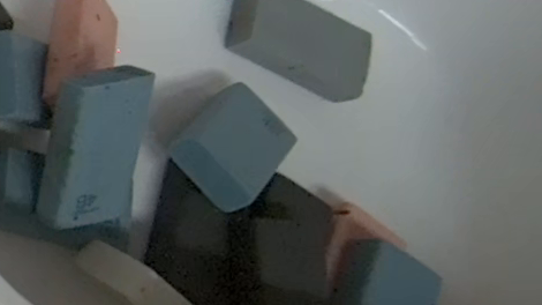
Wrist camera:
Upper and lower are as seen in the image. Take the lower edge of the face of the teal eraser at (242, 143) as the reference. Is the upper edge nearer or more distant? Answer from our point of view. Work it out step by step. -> Normal (right, down, forward): (0.78, -0.43, -0.46)
Result: more distant
